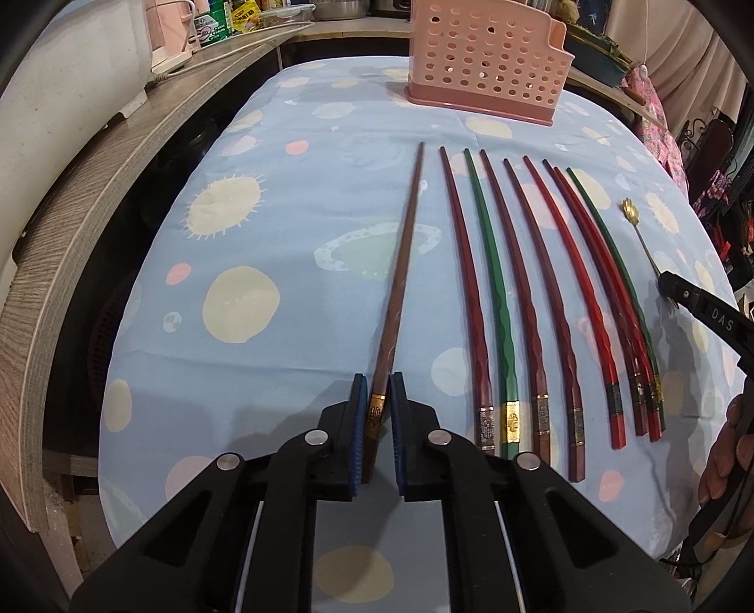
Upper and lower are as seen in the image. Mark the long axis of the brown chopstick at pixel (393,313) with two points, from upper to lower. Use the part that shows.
(421,142) and (362,482)
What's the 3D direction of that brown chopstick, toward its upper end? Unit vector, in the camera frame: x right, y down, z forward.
x=0.18, y=-0.88, z=0.44
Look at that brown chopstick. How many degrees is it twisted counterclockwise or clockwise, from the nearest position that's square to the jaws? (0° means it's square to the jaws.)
14 degrees clockwise
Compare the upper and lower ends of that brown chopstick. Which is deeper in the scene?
the upper end
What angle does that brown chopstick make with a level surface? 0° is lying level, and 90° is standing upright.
0 degrees
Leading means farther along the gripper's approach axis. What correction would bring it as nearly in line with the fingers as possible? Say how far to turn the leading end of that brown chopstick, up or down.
turn it 48 degrees down
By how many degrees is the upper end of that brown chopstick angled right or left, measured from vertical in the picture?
10 degrees right
